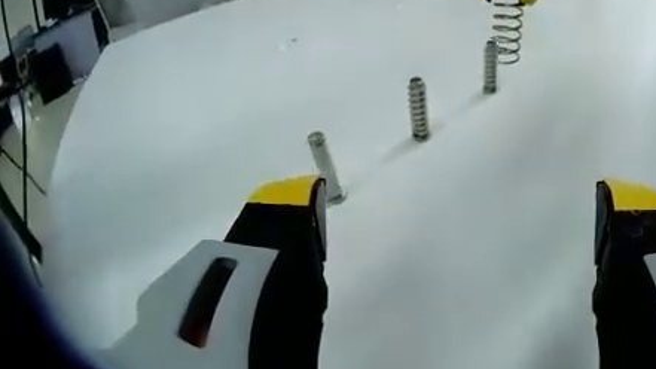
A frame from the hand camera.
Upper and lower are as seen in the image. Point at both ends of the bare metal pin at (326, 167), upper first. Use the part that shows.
(314, 132) and (339, 201)

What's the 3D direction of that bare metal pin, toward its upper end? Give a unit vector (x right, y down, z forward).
[-0.25, -0.67, -0.70]

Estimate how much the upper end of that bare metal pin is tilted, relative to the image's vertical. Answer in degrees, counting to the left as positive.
20

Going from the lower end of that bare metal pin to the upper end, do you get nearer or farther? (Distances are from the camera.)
Nearer.

